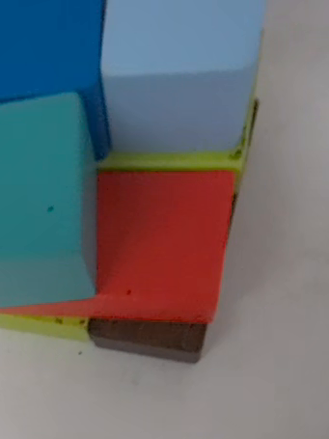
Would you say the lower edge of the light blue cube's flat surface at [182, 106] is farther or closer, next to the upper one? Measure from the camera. farther
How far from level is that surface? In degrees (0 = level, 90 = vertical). 90 deg
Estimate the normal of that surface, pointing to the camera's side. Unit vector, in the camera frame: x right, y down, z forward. (-0.07, 0.93, -0.37)
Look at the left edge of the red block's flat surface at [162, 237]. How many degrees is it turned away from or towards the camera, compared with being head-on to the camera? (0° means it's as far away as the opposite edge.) away by 1 deg
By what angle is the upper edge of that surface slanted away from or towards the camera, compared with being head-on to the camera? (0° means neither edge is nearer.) away by 19 deg
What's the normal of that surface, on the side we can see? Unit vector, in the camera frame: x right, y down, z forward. (-0.02, -0.35, -0.94)
